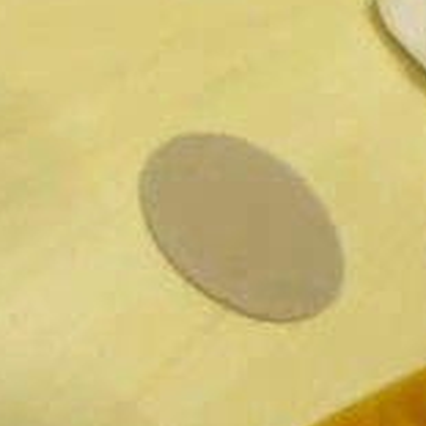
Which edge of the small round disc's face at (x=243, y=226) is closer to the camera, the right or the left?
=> left
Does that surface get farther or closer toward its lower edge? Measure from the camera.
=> closer
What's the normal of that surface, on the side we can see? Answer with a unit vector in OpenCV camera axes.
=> x=0.49, y=-0.53, z=-0.69
